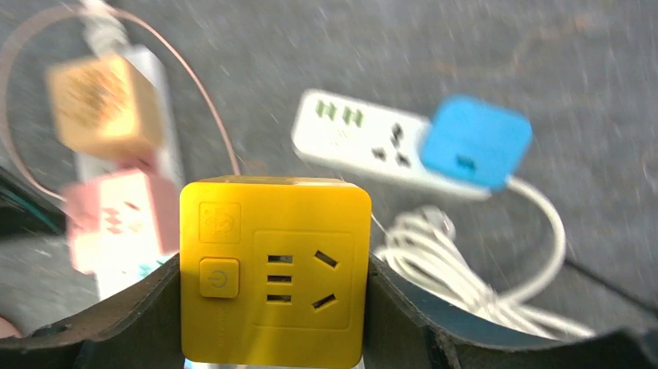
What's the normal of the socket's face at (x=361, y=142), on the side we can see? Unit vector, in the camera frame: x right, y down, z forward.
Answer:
[0.06, -0.11, -0.99]
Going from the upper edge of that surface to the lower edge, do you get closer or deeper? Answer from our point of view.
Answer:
Closer.
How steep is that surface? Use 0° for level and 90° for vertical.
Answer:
0°.
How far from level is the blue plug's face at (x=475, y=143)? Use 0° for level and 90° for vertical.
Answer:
25°.
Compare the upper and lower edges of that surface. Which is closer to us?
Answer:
The upper edge.
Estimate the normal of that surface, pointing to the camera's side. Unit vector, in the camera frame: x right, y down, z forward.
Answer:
[-0.09, 0.28, -0.96]
